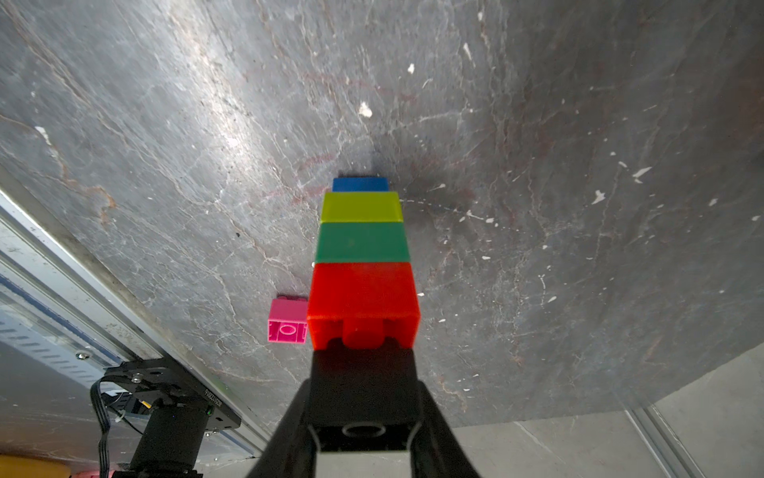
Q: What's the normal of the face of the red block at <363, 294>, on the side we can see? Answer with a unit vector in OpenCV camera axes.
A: x=0.06, y=-0.71, z=-0.70
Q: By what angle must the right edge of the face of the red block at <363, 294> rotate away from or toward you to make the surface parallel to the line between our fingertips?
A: Turn it toward me by 1°
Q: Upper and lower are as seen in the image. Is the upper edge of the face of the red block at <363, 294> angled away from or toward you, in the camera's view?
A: Away from me
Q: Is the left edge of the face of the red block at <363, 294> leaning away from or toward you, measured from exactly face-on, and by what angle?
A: Toward me by 1°
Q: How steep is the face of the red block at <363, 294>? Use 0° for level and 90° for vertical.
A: 88°
